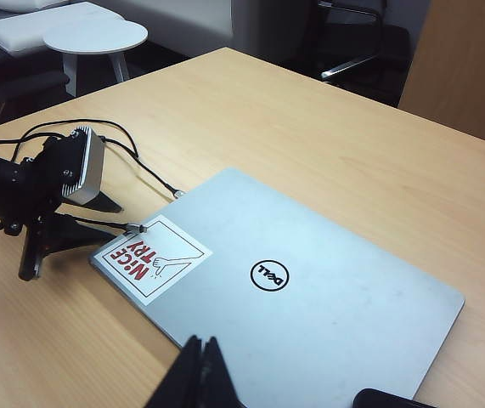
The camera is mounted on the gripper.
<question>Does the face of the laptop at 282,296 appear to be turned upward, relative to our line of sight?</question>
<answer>yes</answer>
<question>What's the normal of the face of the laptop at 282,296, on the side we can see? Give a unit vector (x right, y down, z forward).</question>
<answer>(0.03, -0.75, -0.66)</answer>
